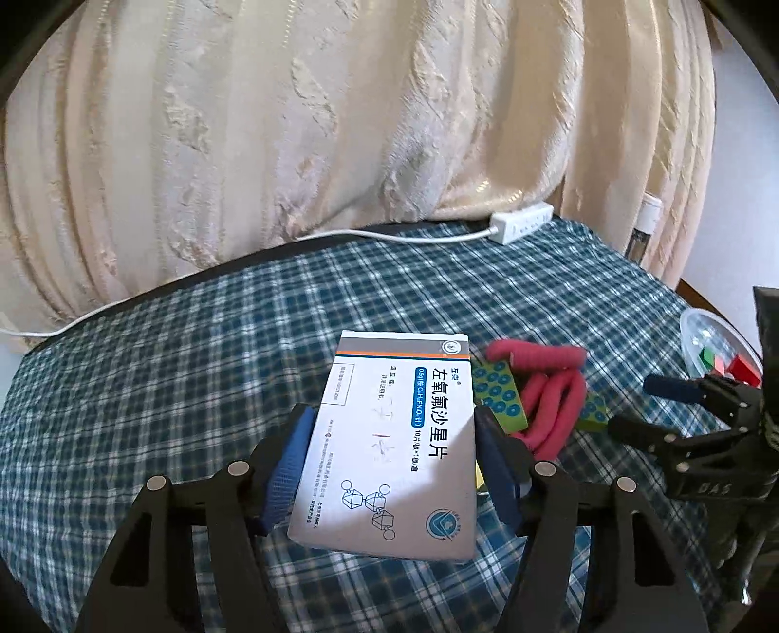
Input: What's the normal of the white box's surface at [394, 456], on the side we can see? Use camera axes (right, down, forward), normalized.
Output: (-0.06, -0.75, -0.65)
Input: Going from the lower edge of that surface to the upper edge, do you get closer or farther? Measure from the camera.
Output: Farther.
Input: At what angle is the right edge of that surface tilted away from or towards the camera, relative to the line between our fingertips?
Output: 4° towards.
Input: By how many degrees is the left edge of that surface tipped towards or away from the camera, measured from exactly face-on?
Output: 3° away.
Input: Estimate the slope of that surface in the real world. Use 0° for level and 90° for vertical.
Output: 3°.
